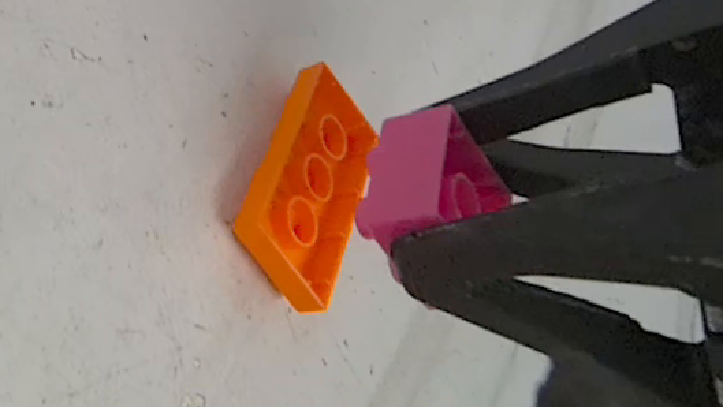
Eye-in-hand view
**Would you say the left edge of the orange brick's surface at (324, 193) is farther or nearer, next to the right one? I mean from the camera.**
Nearer.

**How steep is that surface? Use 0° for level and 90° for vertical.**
5 deg.

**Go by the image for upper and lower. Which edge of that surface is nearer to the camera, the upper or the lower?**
Lower.

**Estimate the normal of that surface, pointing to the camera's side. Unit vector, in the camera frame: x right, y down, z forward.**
x=0.84, y=-0.09, z=-0.53

